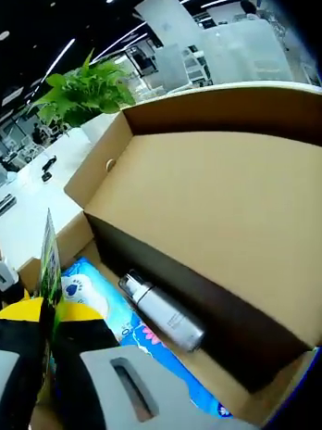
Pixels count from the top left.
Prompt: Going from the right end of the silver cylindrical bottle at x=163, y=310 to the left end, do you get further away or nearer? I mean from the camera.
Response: Further away.

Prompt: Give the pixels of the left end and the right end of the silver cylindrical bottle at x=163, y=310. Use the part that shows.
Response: x=125, y=275 and x=199, y=345

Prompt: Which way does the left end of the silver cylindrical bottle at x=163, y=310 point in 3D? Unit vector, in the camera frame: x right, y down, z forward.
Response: [-0.72, -0.27, 0.64]

